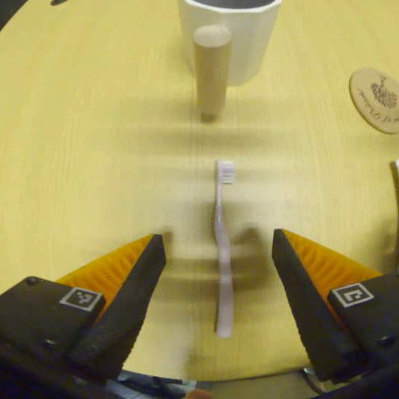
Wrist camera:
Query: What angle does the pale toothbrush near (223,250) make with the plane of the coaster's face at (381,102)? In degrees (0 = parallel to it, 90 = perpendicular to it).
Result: 2°
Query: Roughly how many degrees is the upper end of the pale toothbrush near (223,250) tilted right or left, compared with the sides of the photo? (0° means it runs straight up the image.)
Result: 3° left
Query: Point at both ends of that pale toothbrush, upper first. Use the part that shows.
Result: (218,160) and (227,338)
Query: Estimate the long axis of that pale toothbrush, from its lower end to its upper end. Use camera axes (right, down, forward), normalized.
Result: (-0.04, -1.00, 0.08)
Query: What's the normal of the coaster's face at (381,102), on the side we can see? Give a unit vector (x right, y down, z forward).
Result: (-0.04, -0.04, -1.00)
